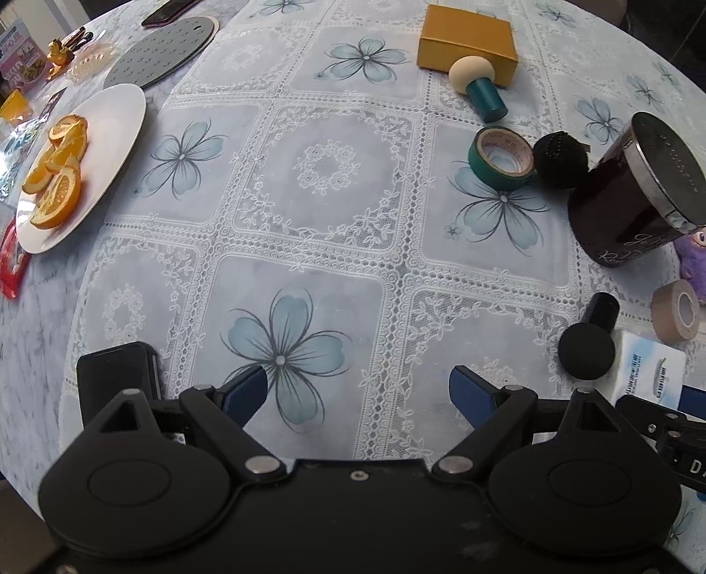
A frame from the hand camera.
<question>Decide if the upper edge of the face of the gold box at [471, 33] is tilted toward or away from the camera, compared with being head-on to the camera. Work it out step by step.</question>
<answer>Normal (right, down, forward): [-0.06, -0.26, -0.96]
Result: Away from the camera</answer>
